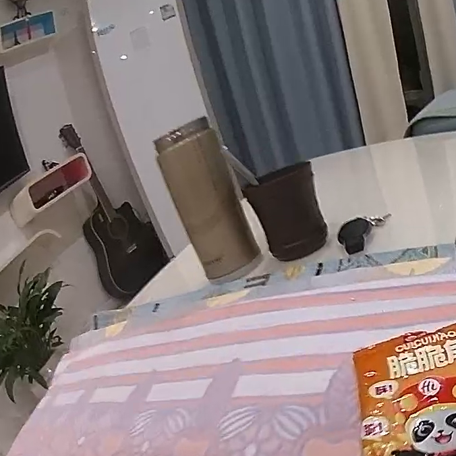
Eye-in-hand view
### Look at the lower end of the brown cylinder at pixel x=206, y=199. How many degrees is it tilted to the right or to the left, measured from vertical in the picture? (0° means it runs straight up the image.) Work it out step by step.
Ends: lower x=235, y=273; upper x=182, y=125
Result: 20 deg to the right

